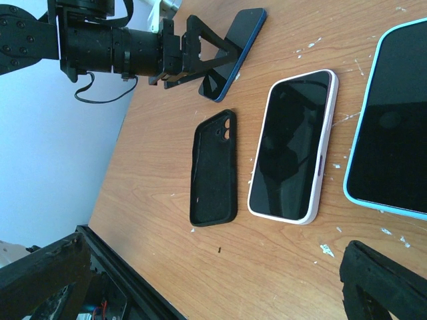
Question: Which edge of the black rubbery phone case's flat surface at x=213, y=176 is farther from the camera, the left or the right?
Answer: left

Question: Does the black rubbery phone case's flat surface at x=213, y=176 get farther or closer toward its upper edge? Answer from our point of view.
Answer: farther

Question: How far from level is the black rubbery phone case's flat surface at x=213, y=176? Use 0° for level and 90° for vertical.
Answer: 1 degree

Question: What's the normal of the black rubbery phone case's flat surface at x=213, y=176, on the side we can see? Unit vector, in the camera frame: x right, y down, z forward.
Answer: x=-0.75, y=-0.29, z=-0.60

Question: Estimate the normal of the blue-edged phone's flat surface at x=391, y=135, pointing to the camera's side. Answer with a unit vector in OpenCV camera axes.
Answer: x=-0.74, y=-0.29, z=-0.60

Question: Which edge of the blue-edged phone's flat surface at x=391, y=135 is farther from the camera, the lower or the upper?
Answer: upper

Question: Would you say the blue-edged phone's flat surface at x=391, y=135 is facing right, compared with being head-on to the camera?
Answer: no

